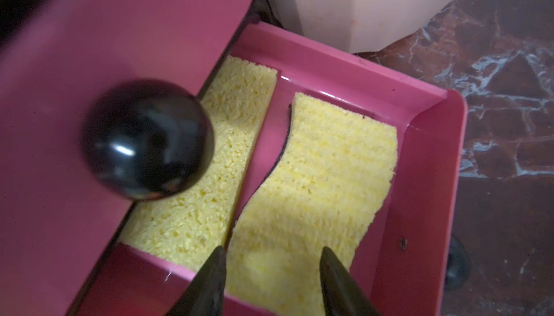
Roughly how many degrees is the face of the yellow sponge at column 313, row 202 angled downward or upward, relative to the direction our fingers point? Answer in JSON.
{"direction": "up", "degrees": 40}
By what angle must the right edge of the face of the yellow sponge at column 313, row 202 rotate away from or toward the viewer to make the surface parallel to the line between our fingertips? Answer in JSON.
{"turn": "none", "degrees": 0}
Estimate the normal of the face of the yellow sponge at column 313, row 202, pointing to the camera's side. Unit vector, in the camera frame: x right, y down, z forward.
x=0.03, y=-0.17, z=-0.99
